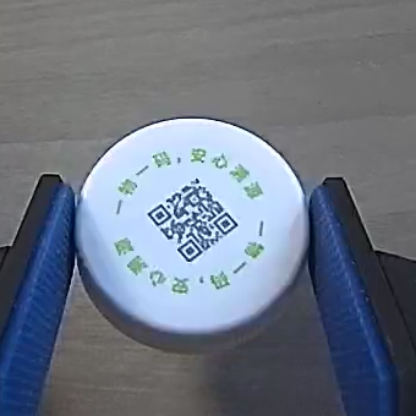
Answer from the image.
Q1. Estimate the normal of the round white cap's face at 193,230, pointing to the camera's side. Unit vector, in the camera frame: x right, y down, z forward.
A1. x=-0.02, y=-0.44, z=-0.90

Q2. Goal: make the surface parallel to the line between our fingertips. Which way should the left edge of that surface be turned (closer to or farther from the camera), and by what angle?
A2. turn it closer to the camera by 3°

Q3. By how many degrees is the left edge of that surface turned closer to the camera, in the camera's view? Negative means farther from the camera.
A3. -2

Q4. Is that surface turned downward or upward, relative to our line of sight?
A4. up

